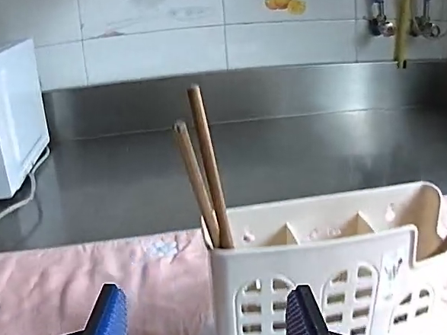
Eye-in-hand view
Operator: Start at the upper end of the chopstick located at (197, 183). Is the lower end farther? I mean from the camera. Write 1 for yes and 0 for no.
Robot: 1
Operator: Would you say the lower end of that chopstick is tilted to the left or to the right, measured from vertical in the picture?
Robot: To the right
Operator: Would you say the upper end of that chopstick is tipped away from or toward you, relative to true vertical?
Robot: Toward me
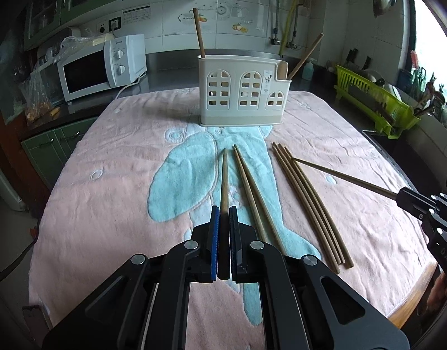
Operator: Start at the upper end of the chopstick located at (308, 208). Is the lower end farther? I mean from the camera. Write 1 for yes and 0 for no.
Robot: 0
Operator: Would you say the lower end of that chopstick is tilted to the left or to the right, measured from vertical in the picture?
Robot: To the right
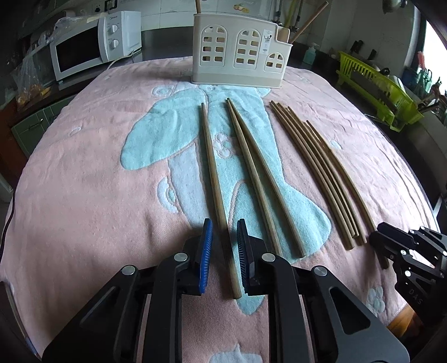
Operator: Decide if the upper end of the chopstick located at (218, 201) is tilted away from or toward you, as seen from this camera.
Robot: Away from me
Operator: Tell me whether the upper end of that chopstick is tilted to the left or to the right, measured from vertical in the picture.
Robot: To the left
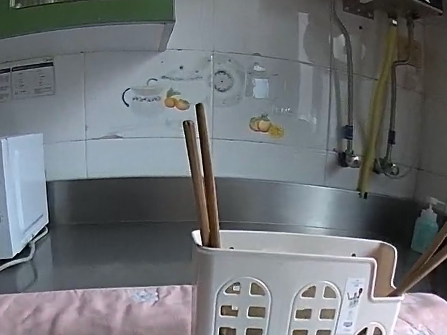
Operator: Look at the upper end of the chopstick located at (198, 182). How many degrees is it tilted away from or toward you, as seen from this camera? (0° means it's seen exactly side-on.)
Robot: 27 degrees toward me
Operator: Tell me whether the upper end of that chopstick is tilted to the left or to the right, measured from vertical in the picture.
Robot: To the left
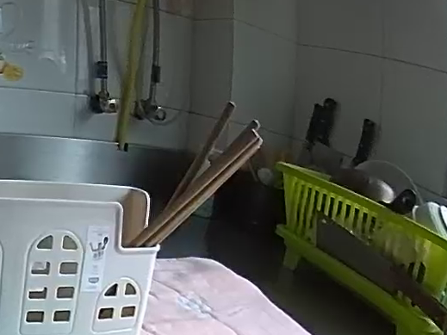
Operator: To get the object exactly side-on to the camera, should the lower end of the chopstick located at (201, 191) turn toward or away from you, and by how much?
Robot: Turn it 7 degrees toward me
